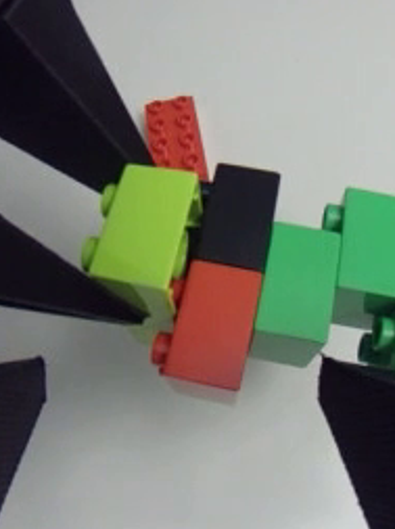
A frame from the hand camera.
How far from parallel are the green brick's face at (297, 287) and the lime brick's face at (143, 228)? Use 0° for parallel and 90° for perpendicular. 2 degrees
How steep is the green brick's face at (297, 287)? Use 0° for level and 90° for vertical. 3 degrees
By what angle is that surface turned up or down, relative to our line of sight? 22 degrees up
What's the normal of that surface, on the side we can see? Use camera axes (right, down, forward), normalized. (-0.07, -0.41, -0.91)
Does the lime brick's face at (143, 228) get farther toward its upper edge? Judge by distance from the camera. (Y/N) Y
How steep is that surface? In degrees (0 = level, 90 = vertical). 3 degrees
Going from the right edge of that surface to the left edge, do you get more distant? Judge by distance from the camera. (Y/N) Y
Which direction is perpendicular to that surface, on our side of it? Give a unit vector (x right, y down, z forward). (-0.08, -0.38, -0.92)
